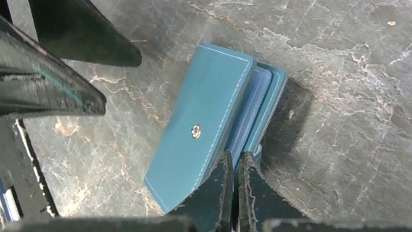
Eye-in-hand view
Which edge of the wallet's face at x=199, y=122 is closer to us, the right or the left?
right
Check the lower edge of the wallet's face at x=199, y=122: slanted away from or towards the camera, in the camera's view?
towards
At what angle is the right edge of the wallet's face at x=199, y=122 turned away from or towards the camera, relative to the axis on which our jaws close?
48 degrees towards
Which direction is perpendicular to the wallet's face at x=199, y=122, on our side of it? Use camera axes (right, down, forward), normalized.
[-0.80, -0.26, -0.54]
